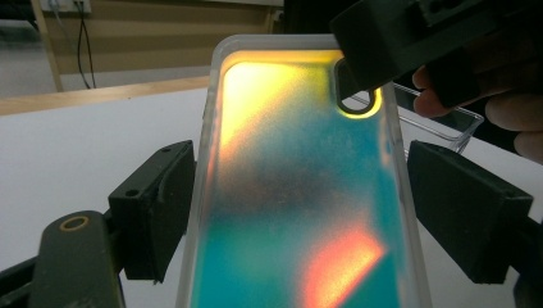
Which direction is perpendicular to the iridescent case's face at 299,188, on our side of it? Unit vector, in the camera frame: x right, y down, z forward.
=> (-0.04, -0.34, -0.94)
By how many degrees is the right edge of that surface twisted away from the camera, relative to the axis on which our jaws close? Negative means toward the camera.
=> -2
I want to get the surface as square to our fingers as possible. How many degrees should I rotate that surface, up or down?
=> Turn it 37° down.
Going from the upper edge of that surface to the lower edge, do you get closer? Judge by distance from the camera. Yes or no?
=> Yes.
